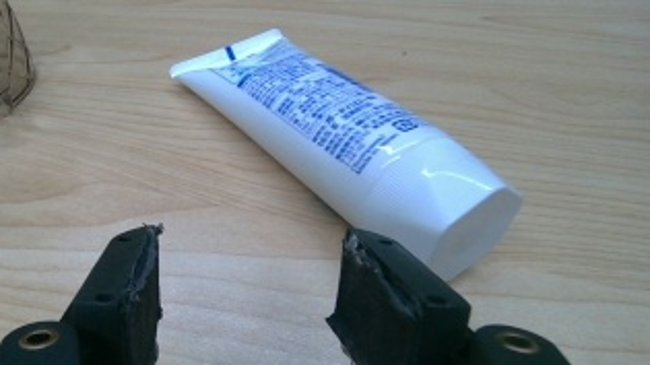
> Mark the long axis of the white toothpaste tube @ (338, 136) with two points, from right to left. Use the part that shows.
(495, 243) and (190, 35)
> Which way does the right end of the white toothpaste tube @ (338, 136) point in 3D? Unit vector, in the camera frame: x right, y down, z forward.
(0.60, 0.51, -0.62)
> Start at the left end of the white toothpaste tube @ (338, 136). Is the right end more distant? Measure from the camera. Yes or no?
No
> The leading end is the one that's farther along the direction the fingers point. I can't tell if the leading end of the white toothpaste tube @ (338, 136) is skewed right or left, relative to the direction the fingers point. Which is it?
Left
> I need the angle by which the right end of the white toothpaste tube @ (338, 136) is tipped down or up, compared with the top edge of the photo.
Down by 34 deg
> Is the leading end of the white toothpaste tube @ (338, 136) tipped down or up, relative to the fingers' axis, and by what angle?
Up by 24 deg
